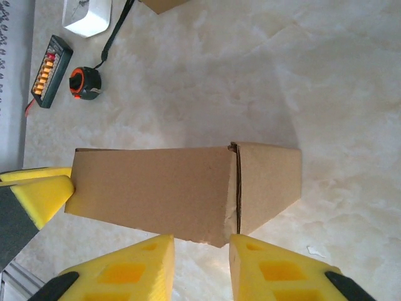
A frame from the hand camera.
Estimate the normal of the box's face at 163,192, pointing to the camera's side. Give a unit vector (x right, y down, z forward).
(-0.56, -0.17, -0.81)
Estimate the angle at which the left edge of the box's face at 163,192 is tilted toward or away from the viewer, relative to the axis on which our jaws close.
34° away
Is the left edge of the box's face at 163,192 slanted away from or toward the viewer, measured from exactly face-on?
away
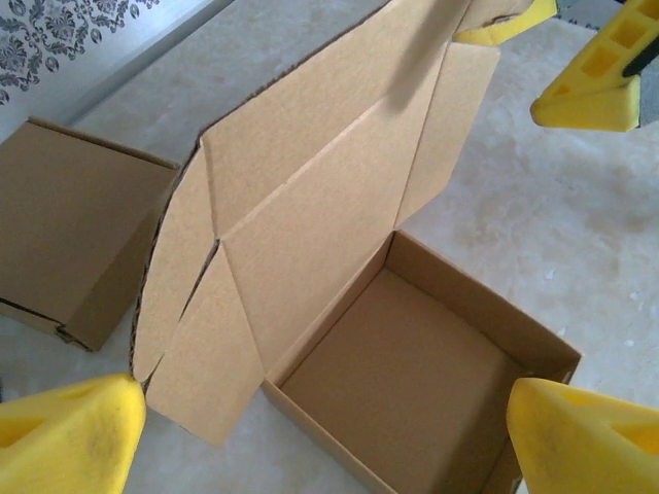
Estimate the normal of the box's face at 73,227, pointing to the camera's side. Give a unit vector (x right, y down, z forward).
(0.07, -0.52, -0.85)
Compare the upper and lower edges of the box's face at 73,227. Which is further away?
upper
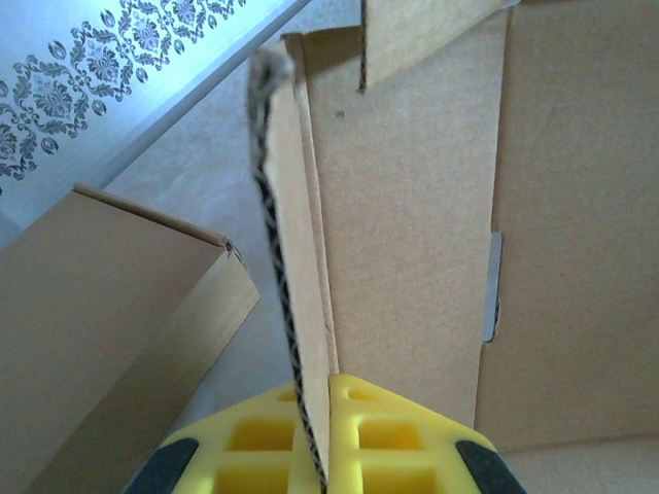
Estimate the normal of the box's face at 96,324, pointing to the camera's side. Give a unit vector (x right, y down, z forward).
(-0.18, -0.63, -0.76)
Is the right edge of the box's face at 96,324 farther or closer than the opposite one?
closer
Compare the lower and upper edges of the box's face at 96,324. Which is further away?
upper
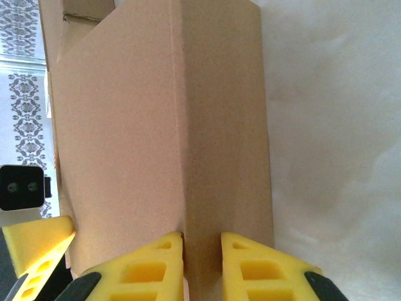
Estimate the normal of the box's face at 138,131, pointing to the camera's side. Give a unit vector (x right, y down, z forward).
(-0.70, 0.08, -0.71)
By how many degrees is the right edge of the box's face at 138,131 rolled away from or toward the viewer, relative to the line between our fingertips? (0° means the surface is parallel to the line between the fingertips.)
45° toward
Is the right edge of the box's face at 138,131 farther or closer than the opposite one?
closer
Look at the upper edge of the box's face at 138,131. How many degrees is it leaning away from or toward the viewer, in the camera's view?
4° toward
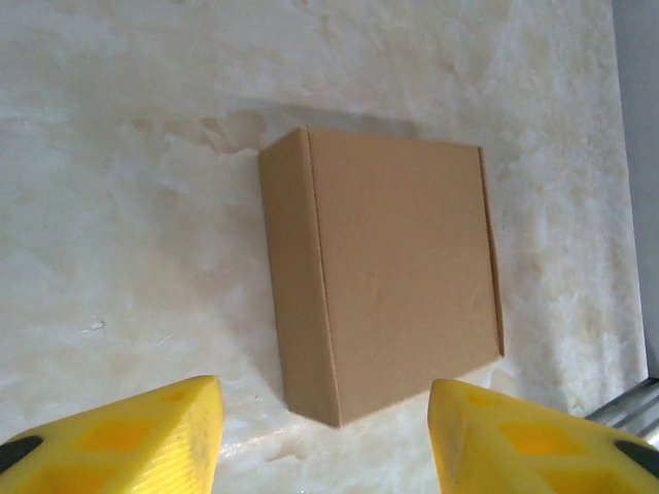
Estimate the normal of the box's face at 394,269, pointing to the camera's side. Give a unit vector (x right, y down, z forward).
(0.57, -0.08, -0.82)
